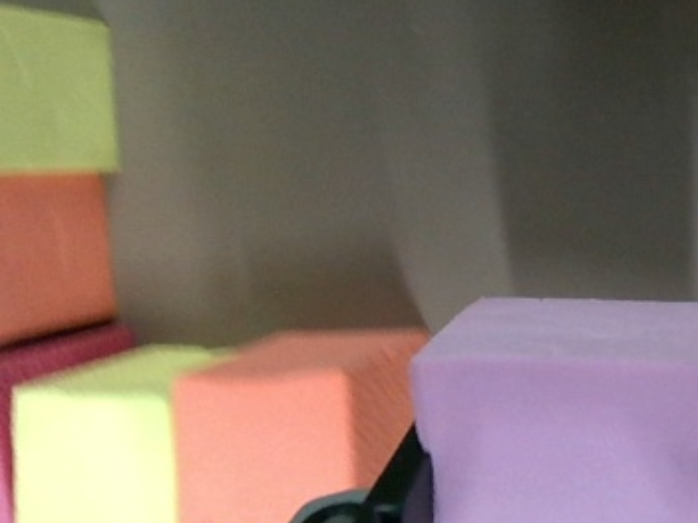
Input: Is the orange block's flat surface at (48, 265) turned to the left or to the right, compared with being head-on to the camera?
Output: To the right
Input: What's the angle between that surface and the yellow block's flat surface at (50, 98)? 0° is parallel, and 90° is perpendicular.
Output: 2 degrees
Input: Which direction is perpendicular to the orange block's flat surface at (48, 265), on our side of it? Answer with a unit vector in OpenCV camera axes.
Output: (0.85, -0.10, -0.52)
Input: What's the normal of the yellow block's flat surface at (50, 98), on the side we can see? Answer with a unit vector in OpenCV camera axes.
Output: (0.86, -0.07, -0.51)
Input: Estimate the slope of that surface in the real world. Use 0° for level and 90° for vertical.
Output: 90 degrees
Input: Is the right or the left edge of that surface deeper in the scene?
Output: The right edge
